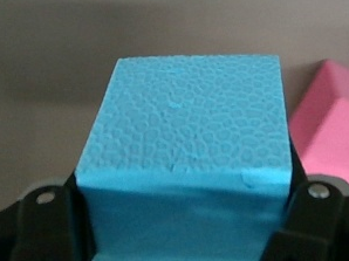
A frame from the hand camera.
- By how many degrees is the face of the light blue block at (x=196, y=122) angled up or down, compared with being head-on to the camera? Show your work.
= Normal (right, down, forward): [-0.08, -0.77, -0.63]
Result: 52° up.
